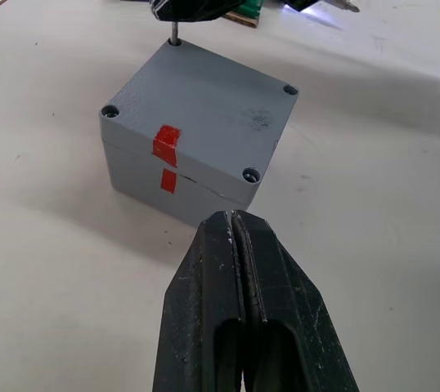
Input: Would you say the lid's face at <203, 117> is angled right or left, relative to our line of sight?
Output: right
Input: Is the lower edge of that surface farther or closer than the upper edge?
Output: closer
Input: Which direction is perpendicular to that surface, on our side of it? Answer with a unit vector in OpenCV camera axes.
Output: x=0.22, y=-0.53, z=-0.82
